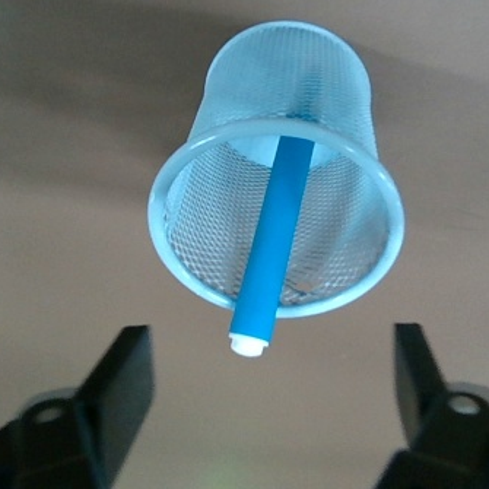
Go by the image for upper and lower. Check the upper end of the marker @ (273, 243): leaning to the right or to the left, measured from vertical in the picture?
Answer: to the right
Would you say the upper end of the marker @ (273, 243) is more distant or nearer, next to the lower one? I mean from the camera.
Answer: more distant
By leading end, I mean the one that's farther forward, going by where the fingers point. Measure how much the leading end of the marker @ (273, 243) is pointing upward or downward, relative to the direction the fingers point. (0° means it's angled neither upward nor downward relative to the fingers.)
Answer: 63 deg upward
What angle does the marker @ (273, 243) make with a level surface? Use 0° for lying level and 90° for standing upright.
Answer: 51 deg
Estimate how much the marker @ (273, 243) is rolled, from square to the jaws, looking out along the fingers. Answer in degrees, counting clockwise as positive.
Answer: 15
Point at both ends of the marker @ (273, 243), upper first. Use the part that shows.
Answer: (298, 137) and (245, 356)
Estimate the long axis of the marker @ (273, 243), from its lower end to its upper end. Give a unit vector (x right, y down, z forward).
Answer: (0.24, -0.96, 0.15)
